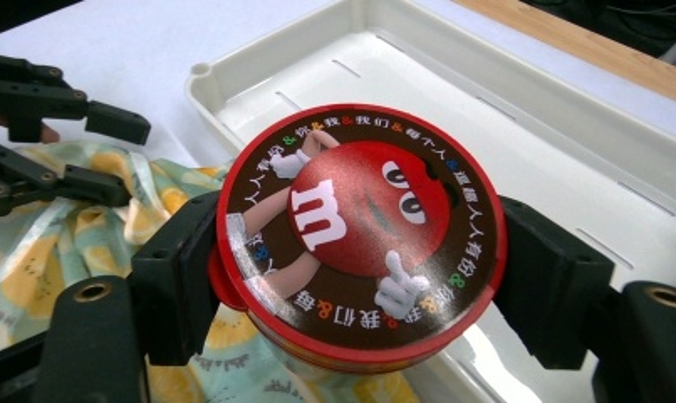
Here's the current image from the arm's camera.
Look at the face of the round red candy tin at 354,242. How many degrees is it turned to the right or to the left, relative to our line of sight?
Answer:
7° right
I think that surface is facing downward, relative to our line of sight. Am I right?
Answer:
No
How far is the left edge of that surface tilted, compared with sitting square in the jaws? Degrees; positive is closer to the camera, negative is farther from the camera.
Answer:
1
